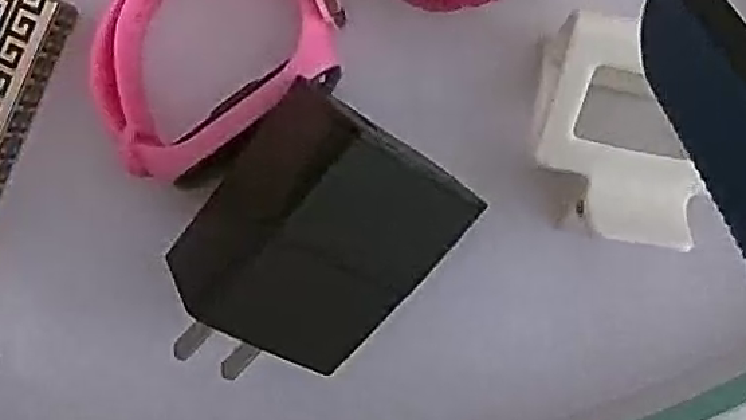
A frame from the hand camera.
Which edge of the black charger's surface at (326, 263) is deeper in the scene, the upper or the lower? the lower edge
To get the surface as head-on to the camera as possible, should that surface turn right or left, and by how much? turn it 9° left
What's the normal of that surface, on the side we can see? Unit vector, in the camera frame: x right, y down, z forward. (0.19, 0.43, -0.88)
